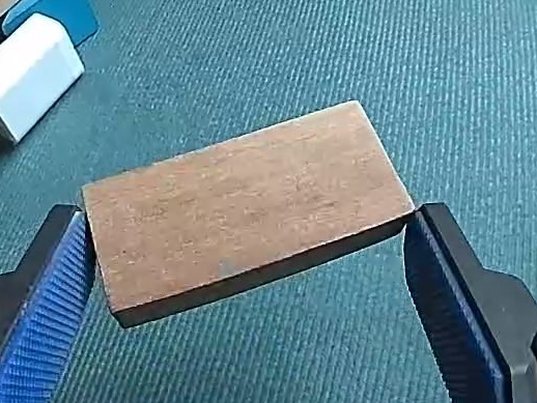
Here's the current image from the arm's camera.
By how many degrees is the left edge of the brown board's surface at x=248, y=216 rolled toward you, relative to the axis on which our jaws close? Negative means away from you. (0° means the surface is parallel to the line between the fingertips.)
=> -4
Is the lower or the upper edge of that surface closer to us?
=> The lower edge
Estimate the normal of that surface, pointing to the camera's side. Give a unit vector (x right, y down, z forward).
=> x=-0.04, y=-0.46, z=-0.89
